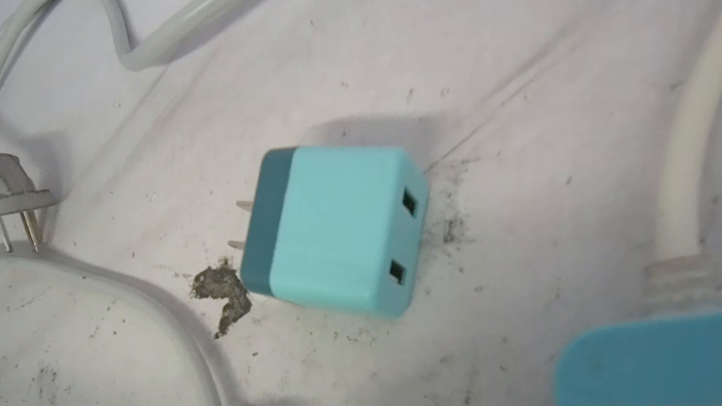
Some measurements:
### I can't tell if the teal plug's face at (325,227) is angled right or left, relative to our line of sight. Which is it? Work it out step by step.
Normal (right, down, forward): [-0.41, -0.34, -0.85]
Result: Left

